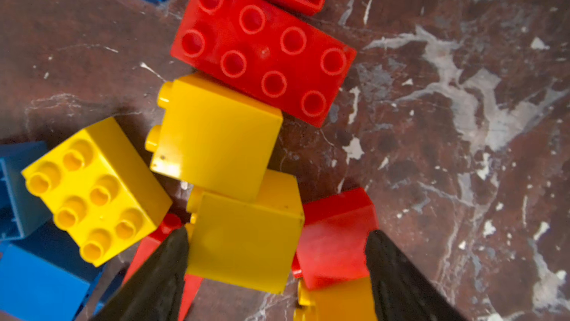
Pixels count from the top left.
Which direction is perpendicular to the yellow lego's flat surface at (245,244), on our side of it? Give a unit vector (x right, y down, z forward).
x=0.08, y=0.37, z=-0.93

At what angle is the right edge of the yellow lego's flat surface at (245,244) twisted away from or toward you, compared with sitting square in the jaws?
2 degrees away

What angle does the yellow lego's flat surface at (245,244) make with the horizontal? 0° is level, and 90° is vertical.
2 degrees

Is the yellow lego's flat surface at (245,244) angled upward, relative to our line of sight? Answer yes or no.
no

